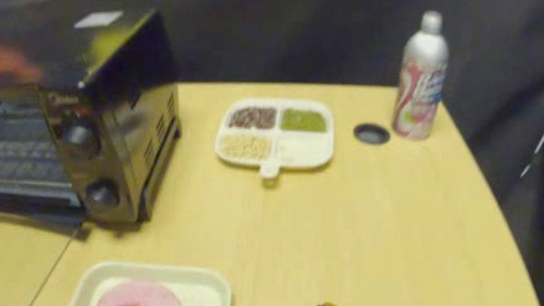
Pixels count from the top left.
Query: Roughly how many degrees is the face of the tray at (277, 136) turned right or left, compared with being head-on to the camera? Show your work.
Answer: Normal (right, down, forward): x=0.00, y=-0.78, z=-0.62
Result: 0°
